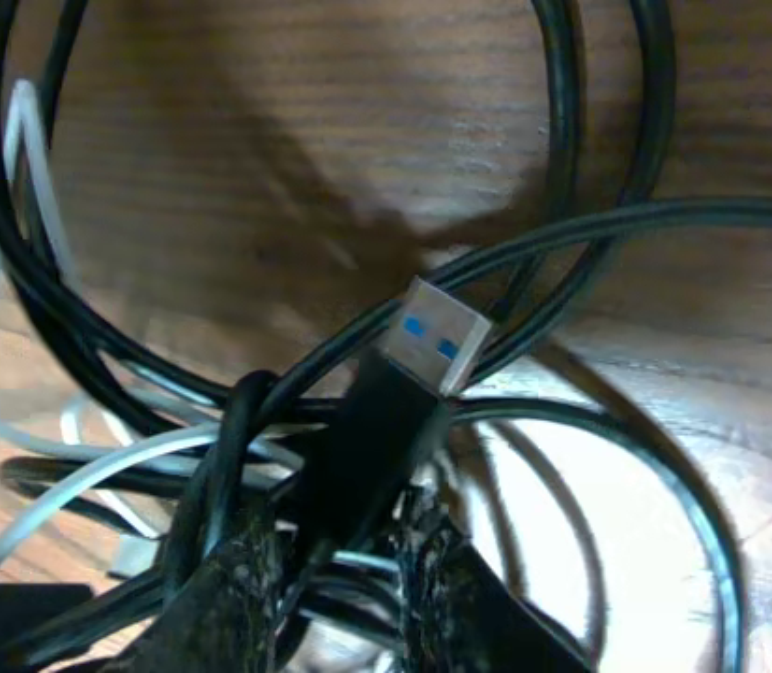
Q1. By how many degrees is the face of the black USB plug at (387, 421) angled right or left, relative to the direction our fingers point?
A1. 19 degrees left.

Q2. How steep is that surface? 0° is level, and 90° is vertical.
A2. 8 degrees.

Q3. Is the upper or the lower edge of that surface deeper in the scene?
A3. The lower edge.

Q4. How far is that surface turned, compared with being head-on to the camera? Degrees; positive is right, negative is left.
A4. -14

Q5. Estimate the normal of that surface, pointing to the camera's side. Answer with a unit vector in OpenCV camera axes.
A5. (-0.23, 0.23, -0.95)

